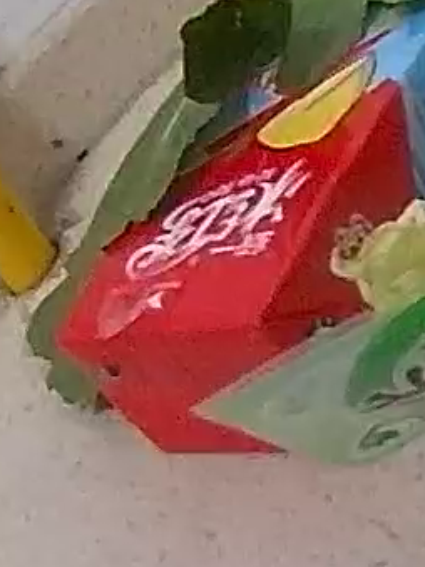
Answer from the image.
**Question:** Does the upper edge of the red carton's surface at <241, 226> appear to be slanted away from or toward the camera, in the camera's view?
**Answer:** away

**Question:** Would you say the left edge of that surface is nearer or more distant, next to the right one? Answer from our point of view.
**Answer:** more distant

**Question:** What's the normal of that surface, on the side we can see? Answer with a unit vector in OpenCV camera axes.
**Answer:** x=-0.55, y=-0.66, z=-0.51

